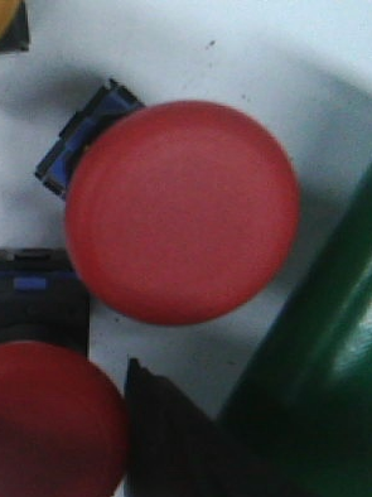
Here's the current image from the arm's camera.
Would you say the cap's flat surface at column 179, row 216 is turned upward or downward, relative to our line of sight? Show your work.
Normal (right, down, forward): (0.23, 0.26, -0.94)
Result: downward
